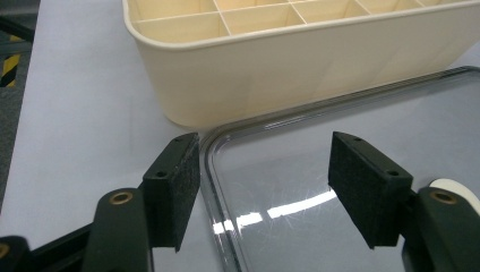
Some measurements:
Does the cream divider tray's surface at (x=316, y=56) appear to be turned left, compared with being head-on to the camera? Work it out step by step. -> Normal (right, down, forward): x=0.33, y=0.83, z=-0.46
Result: No.
